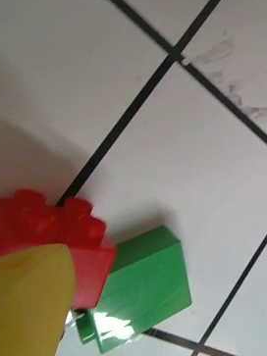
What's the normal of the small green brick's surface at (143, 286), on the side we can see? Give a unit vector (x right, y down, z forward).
[0.36, 0.28, -0.89]
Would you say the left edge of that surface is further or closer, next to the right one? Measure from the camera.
Closer
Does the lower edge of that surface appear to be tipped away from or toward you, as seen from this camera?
Away
